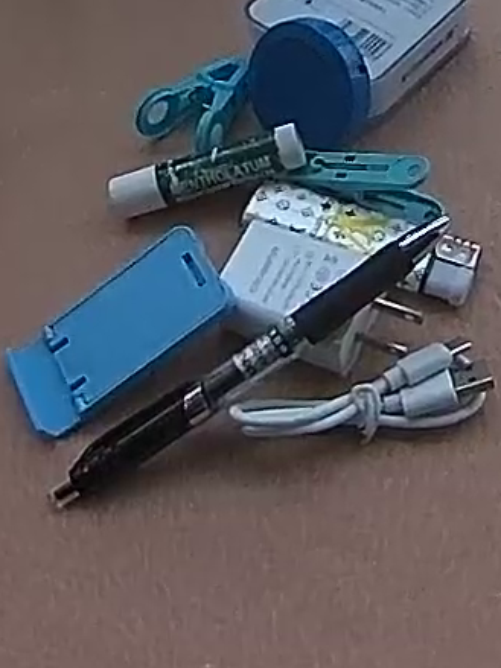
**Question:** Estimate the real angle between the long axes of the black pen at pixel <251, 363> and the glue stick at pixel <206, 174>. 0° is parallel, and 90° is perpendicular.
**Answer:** 22°.

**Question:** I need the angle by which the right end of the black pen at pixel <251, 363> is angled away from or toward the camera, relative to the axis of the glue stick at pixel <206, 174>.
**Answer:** Away from the camera by 3°.

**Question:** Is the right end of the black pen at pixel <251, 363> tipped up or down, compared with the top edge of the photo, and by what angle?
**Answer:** Up by 35°.

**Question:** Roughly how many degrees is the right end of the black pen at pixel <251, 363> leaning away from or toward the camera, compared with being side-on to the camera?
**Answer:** Toward the camera by 9°.

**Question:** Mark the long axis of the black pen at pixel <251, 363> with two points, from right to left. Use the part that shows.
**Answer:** <448, 221> and <49, 495>

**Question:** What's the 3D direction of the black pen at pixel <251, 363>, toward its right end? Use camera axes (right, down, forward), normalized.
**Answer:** [0.81, -0.57, -0.13]

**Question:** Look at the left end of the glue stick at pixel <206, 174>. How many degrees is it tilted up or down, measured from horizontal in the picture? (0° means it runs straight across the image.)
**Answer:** Down by 15°.

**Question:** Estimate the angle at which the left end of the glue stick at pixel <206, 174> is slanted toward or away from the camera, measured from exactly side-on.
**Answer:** Away from the camera by 11°.

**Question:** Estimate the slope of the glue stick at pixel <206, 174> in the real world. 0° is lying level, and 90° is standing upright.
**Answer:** 8°.

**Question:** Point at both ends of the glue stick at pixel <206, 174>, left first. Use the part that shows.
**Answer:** <108, 199> and <304, 148>

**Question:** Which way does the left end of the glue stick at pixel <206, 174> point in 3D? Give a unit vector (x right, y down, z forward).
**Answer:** [-0.96, 0.23, 0.19]

